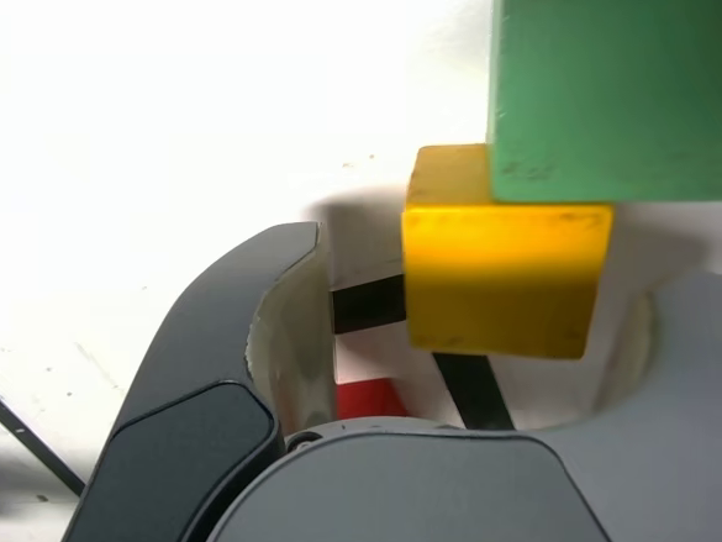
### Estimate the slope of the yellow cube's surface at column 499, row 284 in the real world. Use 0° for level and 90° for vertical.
1 degree.

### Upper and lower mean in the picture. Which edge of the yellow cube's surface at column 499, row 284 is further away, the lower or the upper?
Lower.

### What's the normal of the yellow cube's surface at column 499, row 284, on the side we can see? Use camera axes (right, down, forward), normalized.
[-0.21, 0.52, -0.83]

